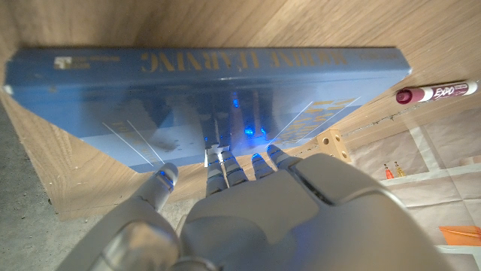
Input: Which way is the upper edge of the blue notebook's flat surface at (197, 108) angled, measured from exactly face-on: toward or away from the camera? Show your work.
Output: Normal (right, down, forward): (0.22, 0.90, -0.37)
Result: toward the camera
